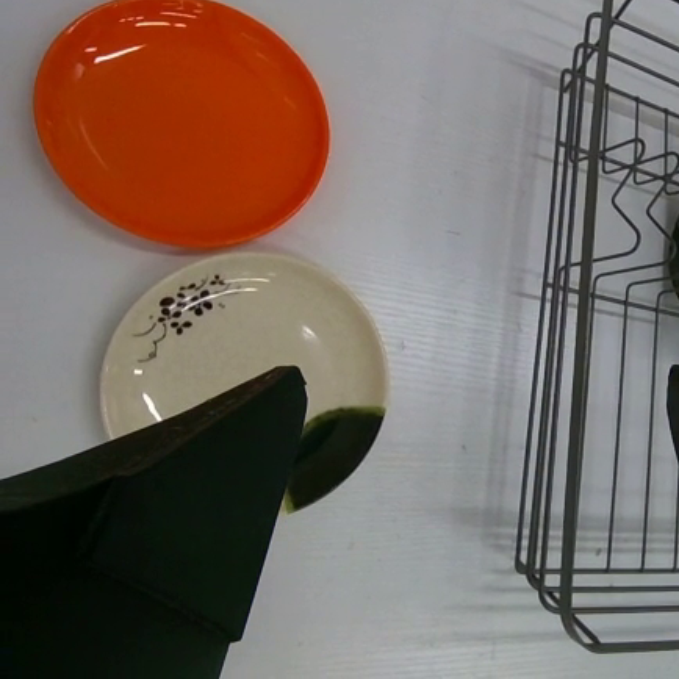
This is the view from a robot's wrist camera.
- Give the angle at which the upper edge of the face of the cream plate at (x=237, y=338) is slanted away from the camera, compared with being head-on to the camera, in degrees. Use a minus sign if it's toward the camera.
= 4
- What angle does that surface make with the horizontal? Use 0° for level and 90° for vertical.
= 2 deg
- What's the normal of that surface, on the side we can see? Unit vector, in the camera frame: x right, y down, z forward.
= [0.18, -0.06, -0.98]
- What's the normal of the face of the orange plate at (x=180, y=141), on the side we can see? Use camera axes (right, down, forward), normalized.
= [0.20, -0.07, -0.98]
